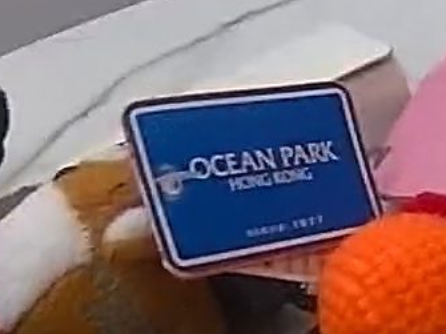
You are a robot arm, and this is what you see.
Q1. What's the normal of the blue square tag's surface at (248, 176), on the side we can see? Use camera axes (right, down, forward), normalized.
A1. x=0.50, y=-0.39, z=-0.77

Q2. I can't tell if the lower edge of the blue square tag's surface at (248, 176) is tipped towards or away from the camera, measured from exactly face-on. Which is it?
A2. Towards the camera

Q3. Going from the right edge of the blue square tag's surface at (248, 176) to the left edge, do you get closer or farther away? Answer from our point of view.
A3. Closer

